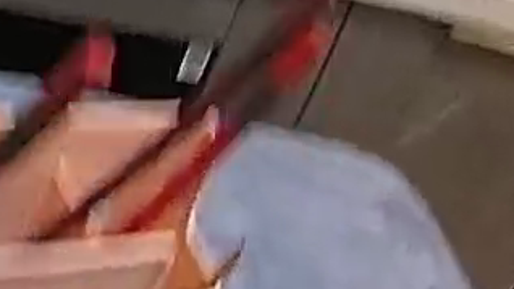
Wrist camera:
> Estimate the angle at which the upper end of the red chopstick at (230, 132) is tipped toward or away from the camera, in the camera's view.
Toward the camera by 5 deg.
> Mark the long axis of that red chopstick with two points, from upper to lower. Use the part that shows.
(327, 19) and (126, 240)
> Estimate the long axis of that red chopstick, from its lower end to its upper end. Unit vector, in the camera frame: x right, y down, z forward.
(0.71, -0.70, -0.07)
